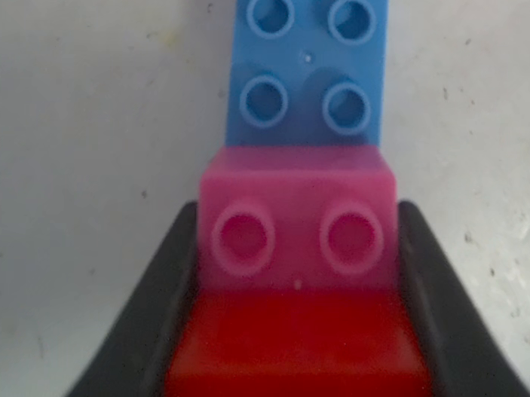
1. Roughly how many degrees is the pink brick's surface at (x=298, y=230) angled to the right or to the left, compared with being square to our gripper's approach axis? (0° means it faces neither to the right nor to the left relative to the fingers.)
0°
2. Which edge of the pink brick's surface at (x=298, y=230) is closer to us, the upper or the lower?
the upper edge
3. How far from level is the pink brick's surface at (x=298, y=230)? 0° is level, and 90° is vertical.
2°
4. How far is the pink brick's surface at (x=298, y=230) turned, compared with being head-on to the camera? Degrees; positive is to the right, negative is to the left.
-1
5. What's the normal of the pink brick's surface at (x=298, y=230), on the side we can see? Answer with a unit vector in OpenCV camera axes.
[-0.07, 0.30, -0.95]
